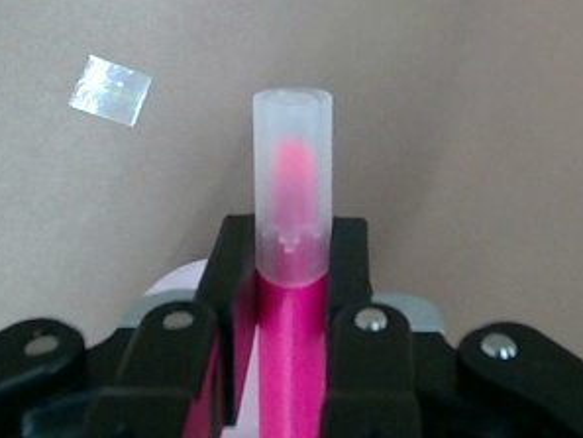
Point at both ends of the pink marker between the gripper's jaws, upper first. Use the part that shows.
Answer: <292, 89> and <293, 437>
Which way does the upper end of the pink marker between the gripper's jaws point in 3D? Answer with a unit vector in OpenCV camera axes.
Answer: (-0.01, -0.99, -0.12)
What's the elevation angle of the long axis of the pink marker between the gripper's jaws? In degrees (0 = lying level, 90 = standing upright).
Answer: 1 degree
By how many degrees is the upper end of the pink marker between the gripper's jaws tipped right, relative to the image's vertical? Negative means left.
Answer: 0
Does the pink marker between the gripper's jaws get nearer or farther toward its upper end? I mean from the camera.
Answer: nearer
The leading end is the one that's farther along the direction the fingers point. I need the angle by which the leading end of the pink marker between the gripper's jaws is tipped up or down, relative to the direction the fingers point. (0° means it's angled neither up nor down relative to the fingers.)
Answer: up by 74 degrees
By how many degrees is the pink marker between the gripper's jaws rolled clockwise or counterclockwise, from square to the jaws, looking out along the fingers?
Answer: 0 degrees
